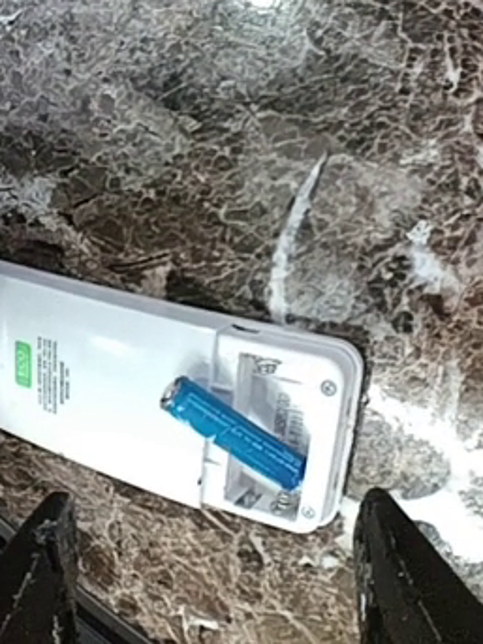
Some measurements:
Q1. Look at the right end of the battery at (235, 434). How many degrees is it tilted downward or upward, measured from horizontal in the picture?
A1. 34 degrees downward

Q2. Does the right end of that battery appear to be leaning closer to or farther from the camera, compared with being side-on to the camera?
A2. farther from the camera

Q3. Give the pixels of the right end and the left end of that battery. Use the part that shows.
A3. (303, 479) and (168, 387)

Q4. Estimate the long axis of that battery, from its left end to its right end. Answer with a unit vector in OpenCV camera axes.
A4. (0.78, 0.59, 0.22)

